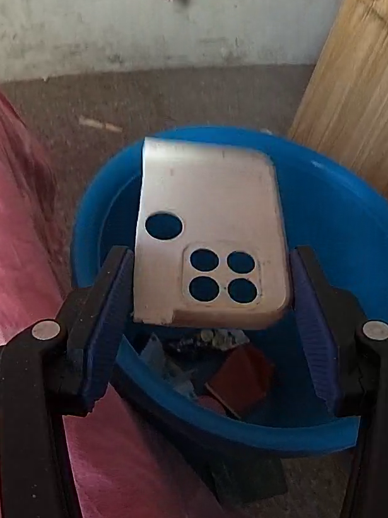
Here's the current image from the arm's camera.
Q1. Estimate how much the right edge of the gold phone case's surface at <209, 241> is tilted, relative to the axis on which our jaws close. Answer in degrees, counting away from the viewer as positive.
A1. 4

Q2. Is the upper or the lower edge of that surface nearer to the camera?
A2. Lower

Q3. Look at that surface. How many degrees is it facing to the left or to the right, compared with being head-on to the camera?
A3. Right by 5°

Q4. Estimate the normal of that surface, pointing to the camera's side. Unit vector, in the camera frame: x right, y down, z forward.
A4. x=0.05, y=-0.40, z=-0.92

